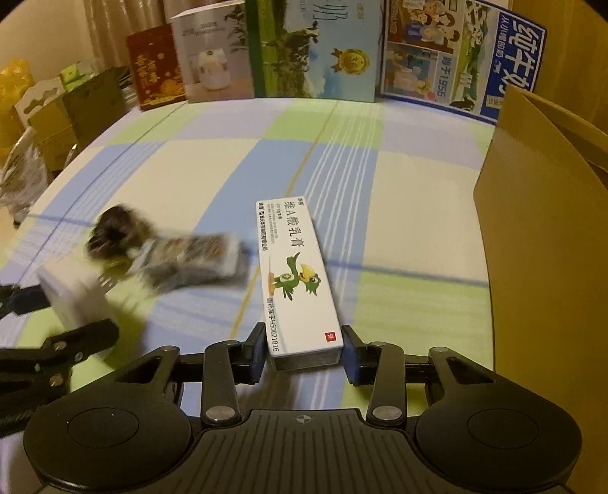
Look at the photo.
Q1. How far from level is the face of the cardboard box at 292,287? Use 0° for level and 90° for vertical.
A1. 3°.

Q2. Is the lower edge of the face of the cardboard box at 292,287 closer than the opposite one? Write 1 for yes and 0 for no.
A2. 1

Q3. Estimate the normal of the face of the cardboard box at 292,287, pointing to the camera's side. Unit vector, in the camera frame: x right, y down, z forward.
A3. [-0.03, -0.68, -0.74]

